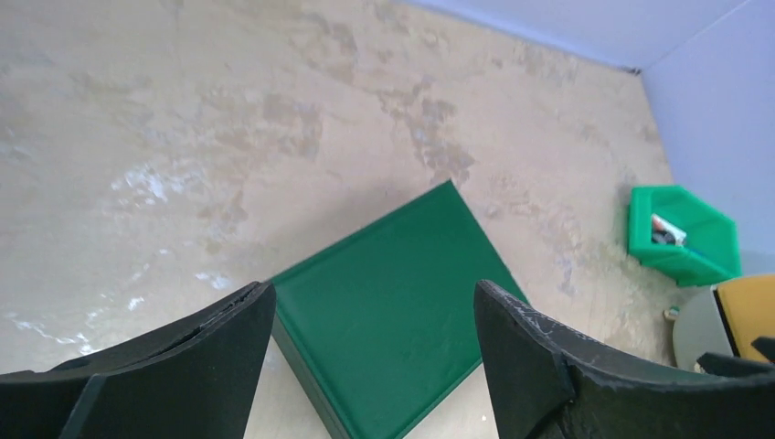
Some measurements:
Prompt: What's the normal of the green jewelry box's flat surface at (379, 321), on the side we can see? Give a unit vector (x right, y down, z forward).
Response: (0.37, -0.33, -0.87)

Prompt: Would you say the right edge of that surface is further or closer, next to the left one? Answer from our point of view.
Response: further

